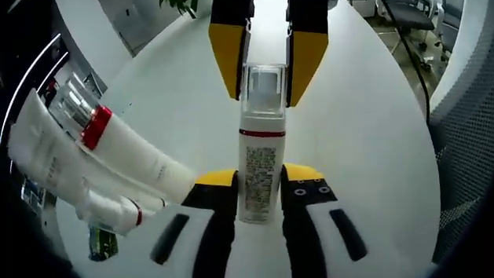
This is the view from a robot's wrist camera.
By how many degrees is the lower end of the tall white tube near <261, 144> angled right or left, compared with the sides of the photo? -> left by 3 degrees
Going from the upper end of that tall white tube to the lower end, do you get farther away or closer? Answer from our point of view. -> farther away
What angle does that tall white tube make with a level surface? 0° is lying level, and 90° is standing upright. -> 38 degrees
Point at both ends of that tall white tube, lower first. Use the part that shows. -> <256, 223> and <264, 64>
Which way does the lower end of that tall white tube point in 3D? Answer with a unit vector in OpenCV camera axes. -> x=-0.03, y=0.98, z=0.21
